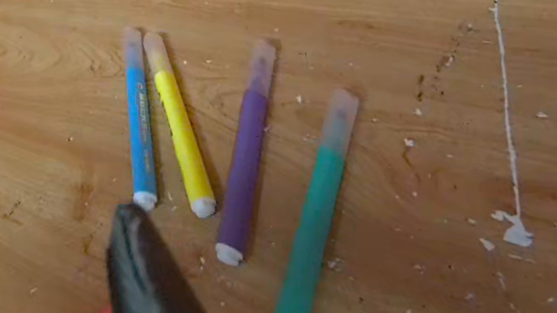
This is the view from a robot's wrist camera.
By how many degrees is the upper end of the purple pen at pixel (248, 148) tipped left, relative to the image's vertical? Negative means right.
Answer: -9
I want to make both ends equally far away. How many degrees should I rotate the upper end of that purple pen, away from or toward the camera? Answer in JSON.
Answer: {"turn": "toward", "degrees": 24}
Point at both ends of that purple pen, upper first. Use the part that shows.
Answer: (266, 40) and (229, 264)
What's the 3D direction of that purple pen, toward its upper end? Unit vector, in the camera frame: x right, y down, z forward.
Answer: x=0.19, y=-0.90, z=0.39
